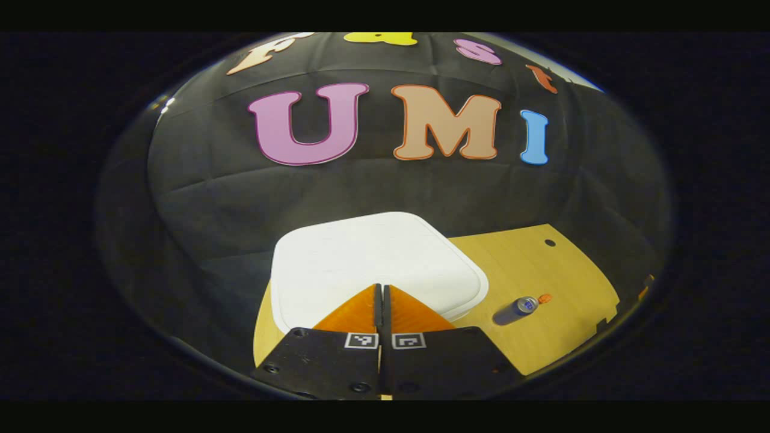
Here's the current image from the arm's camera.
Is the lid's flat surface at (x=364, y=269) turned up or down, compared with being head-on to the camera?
up
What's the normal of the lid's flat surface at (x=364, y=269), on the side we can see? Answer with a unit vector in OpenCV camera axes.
x=-0.05, y=-0.86, z=-0.52
